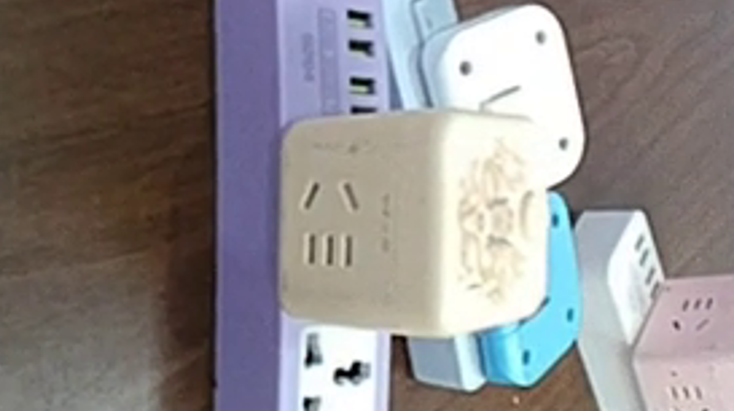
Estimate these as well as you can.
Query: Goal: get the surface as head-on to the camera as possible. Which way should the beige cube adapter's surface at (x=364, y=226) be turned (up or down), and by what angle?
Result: Turn it up by 3 degrees
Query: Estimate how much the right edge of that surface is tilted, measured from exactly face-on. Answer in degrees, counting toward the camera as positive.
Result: 39
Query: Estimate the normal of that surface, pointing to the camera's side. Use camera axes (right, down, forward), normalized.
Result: [-0.62, 0.03, -0.78]
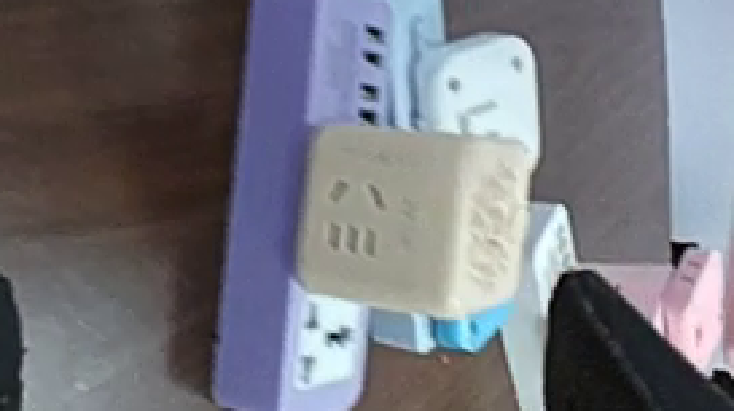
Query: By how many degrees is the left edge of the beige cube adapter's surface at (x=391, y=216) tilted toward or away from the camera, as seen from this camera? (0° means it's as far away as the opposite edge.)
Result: Away by 28 degrees
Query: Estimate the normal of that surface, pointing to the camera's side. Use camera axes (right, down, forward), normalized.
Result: [-0.49, 0.02, -0.87]
